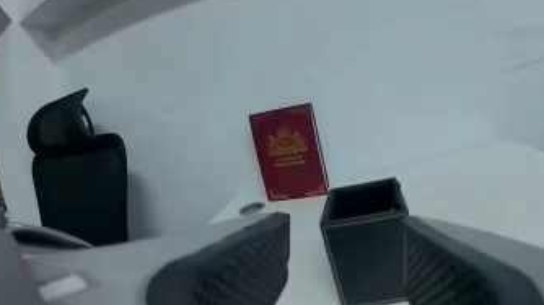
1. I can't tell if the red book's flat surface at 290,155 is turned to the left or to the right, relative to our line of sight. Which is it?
To the left.
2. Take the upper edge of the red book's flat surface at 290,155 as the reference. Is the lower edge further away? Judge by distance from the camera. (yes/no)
Yes.
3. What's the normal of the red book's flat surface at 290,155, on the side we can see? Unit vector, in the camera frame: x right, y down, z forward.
x=-0.37, y=0.24, z=-0.90
